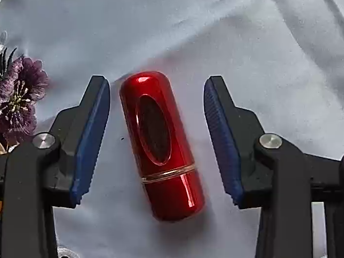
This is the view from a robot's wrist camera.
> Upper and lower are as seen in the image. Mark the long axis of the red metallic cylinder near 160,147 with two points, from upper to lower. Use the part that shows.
139,73 and 181,219
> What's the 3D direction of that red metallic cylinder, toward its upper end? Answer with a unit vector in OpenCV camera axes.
[-0.27, -0.96, 0.08]
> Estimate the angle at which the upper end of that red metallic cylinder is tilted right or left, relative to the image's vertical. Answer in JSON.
{"direction": "left", "degrees": 16}
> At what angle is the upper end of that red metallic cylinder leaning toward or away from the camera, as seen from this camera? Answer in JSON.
{"direction": "away", "degrees": 2}
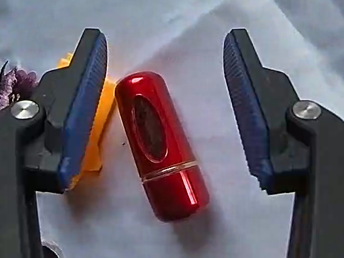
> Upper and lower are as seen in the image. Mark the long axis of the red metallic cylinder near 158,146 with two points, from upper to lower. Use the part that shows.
132,73 and 186,217
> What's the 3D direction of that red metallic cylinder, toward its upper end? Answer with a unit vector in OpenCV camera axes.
[-0.34, -0.93, 0.16]
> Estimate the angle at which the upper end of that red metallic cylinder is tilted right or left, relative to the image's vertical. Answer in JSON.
{"direction": "left", "degrees": 21}
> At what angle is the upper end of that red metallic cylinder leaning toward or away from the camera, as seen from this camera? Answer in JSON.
{"direction": "away", "degrees": 7}
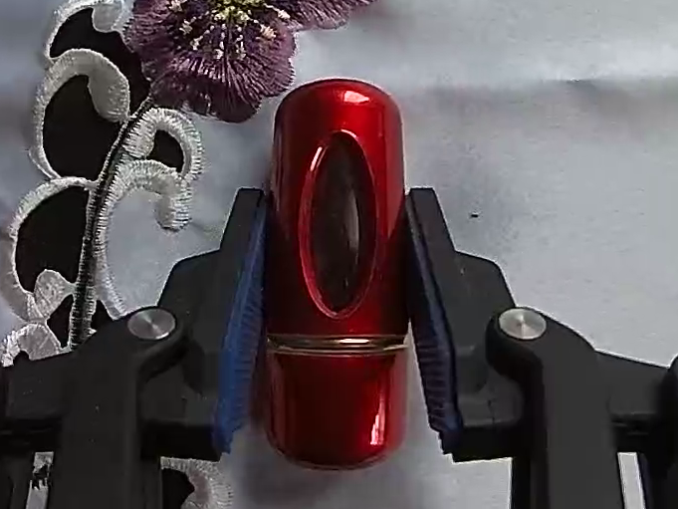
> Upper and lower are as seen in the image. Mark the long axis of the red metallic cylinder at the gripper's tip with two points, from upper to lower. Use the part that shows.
336,80 and 338,467
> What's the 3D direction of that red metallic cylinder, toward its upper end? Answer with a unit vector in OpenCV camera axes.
[-0.01, -1.00, -0.04]
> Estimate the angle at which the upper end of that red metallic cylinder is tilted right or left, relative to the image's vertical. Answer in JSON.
{"direction": "none", "degrees": 0}
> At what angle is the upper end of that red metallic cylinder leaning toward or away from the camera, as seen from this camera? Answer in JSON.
{"direction": "toward", "degrees": 5}
